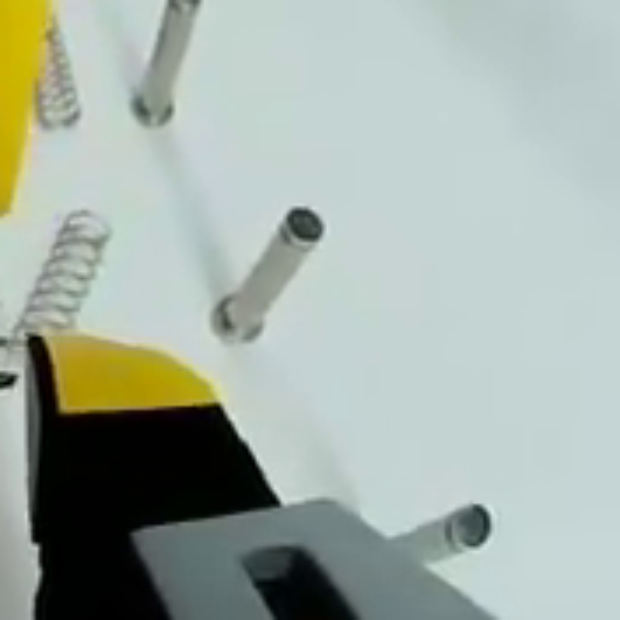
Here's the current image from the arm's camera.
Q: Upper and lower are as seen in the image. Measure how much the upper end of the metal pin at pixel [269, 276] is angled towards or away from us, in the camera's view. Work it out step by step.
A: Ends: upper [312, 211]; lower [224, 339]
Axis, lower to upper (right, down, forward): x=0.38, y=-0.46, z=-0.80
Result: 54° towards us
